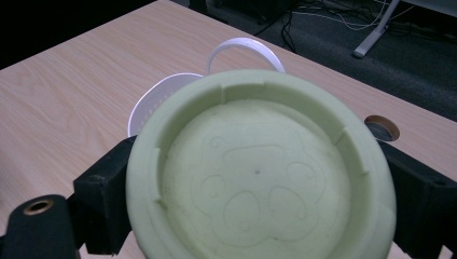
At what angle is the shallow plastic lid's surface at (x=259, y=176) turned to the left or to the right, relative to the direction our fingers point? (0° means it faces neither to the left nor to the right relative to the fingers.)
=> 0 deg
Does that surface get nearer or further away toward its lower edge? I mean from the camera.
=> nearer
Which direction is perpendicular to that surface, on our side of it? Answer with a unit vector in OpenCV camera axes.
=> (0.01, -0.43, -0.90)
